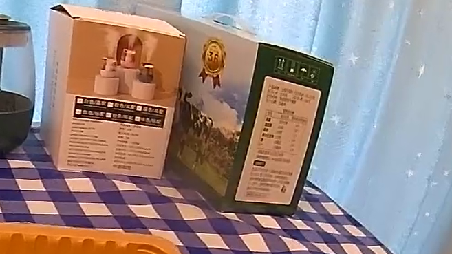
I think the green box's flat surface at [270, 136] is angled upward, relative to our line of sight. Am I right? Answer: no
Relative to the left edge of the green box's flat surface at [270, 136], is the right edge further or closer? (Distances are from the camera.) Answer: further
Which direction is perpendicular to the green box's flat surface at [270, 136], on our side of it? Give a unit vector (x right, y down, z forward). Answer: (0.54, 0.34, -0.77)
